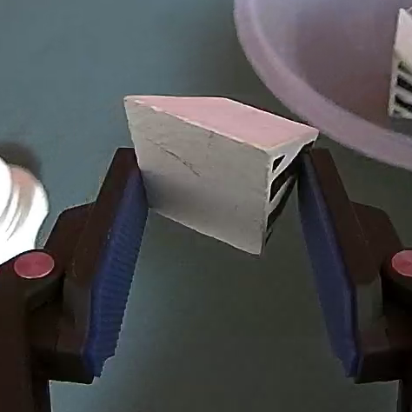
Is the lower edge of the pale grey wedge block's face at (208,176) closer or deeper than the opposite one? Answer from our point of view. deeper
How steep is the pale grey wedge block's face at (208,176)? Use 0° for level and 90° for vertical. 76°
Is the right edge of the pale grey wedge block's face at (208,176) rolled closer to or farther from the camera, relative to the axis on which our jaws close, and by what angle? closer by 24°
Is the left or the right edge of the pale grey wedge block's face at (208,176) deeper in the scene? left
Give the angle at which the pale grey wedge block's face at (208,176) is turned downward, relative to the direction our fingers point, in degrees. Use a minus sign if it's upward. 12
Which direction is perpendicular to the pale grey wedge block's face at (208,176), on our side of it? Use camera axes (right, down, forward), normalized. x=-0.43, y=0.66, z=-0.61
